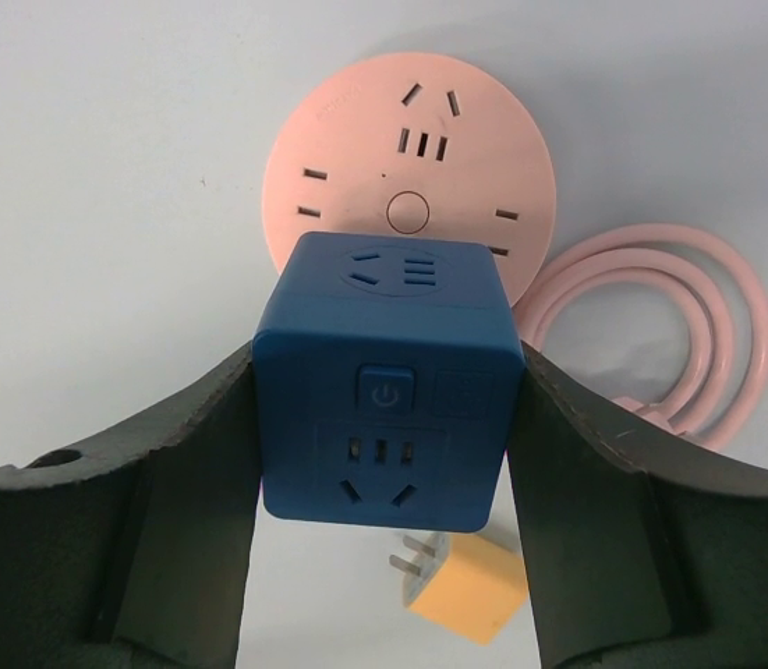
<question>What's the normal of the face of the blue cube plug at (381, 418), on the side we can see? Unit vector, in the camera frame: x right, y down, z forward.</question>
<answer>x=-0.05, y=0.43, z=-0.90</answer>
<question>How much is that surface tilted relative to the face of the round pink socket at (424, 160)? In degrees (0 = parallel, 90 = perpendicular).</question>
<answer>10°</answer>
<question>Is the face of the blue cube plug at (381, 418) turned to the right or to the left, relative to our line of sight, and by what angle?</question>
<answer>3° to the left</answer>
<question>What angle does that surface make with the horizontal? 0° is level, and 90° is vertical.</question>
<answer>10°</answer>
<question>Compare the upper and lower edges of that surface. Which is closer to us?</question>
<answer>the upper edge</answer>
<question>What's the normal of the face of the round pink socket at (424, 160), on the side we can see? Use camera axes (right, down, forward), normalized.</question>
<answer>x=-0.02, y=0.26, z=-0.96</answer>
